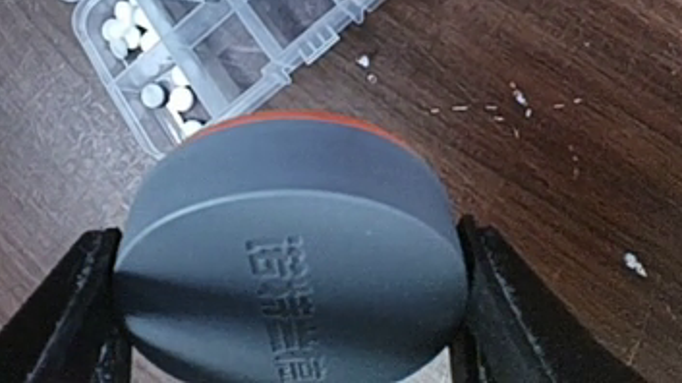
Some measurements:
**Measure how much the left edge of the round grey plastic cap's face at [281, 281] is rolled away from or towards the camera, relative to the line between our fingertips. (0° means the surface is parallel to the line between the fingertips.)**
0 deg

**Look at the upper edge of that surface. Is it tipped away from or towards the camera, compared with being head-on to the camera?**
Towards

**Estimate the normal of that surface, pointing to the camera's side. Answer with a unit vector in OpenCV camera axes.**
[0.08, 0.62, -0.78]

